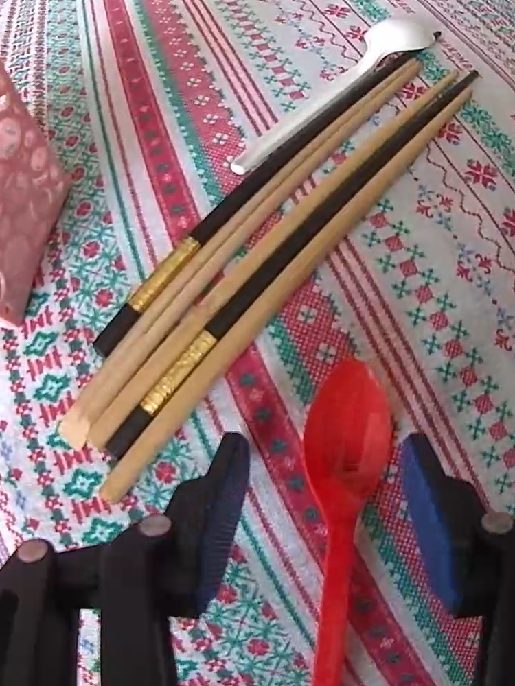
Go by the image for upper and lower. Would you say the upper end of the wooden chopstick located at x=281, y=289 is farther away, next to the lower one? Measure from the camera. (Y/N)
Y
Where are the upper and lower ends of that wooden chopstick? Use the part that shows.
x=472, y=91 and x=104, y=500
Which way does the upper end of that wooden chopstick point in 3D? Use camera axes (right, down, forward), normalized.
[0.64, -0.75, 0.18]
